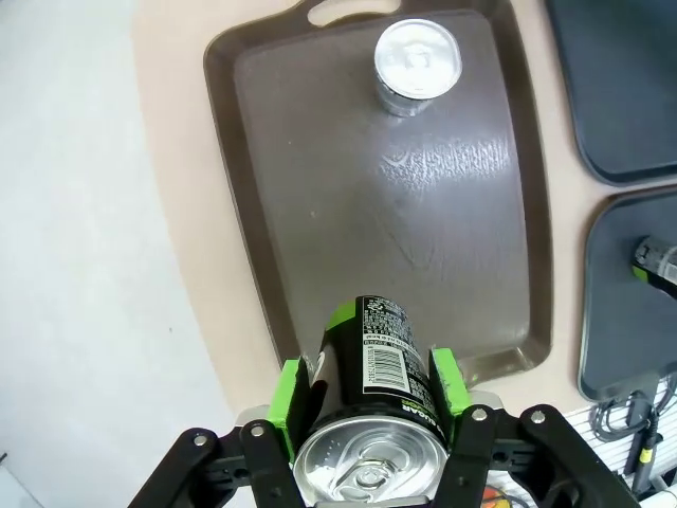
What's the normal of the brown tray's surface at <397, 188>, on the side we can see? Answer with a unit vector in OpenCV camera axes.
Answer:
[-0.08, 0.28, -0.96]
